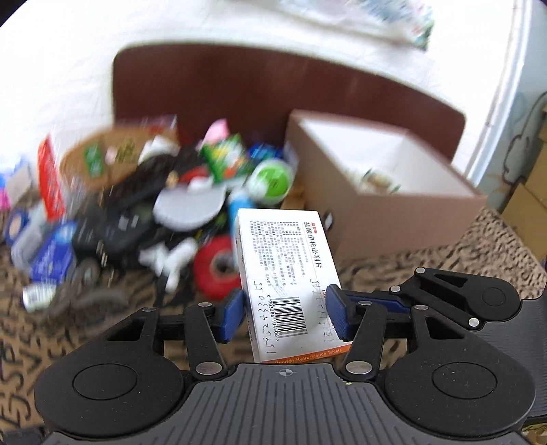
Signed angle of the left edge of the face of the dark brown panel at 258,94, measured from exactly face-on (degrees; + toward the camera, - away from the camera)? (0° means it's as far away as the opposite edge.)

10

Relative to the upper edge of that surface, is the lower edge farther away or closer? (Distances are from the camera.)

farther away

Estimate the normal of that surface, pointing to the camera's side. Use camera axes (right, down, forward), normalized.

x=0.23, y=0.59, z=-0.77

